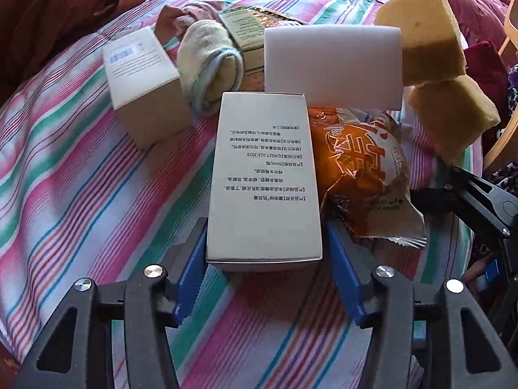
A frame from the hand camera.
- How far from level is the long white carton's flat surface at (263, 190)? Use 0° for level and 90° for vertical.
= 1 degree
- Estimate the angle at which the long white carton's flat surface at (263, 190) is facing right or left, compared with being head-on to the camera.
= right by 2 degrees
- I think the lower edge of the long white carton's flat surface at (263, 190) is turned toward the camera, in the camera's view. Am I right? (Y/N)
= Y
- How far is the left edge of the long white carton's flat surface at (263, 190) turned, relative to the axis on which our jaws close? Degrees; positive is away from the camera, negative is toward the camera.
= -2
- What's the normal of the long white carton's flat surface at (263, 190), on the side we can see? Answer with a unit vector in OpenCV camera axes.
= (0.02, -0.38, -0.92)
